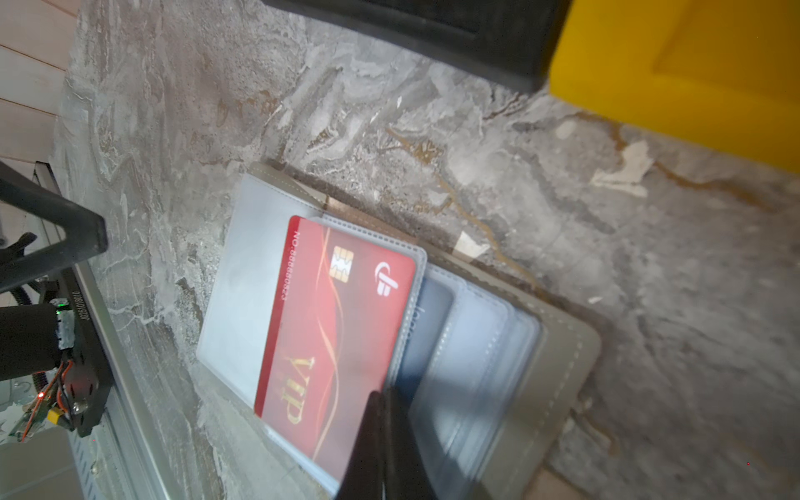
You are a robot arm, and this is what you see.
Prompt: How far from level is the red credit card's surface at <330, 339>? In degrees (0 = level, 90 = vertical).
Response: 6°

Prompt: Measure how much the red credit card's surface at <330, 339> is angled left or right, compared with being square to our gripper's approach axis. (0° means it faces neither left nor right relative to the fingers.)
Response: left by 29°

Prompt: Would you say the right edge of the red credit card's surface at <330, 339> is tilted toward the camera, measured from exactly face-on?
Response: yes

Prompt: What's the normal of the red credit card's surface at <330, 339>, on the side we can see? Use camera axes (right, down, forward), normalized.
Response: x=-0.38, y=0.05, z=-0.92

